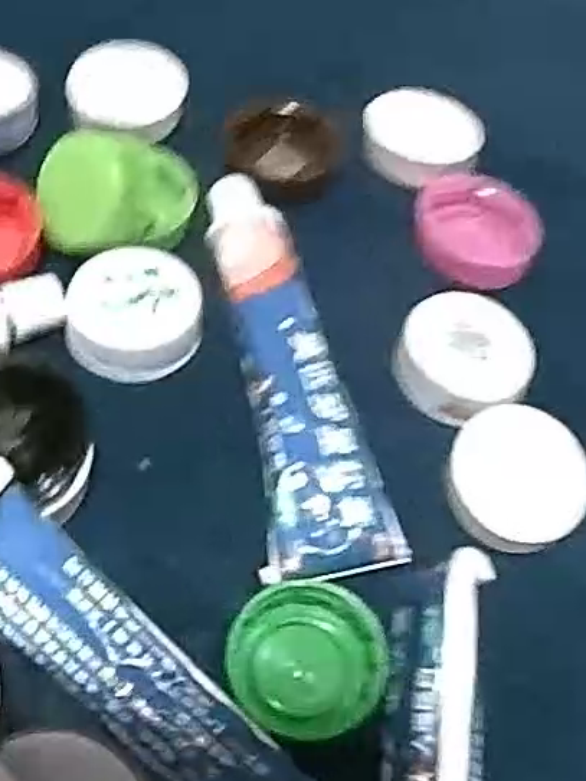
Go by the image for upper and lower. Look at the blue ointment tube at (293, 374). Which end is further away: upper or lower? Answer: the upper end
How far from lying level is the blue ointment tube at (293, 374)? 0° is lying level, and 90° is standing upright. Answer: 2 degrees
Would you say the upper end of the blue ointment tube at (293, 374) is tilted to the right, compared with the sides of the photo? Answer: nope
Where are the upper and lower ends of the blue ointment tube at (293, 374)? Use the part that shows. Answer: (228, 175) and (345, 577)
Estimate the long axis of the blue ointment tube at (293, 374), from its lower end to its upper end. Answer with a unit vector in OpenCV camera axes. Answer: x=-0.22, y=-0.84, z=0.50
